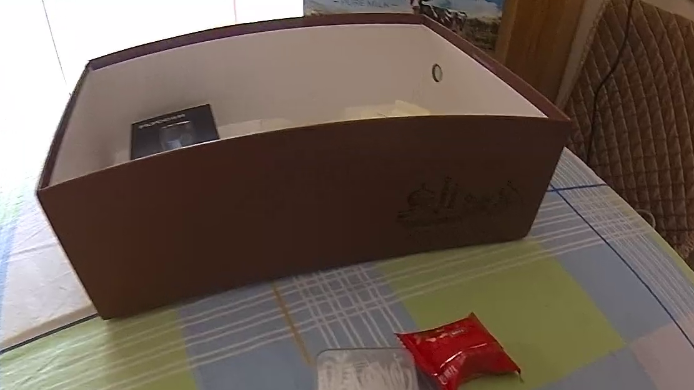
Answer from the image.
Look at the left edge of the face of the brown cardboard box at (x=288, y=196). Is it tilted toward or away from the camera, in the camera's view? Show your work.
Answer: Normal (right, down, forward): (0.30, 0.59, -0.75)
Result: Toward the camera.
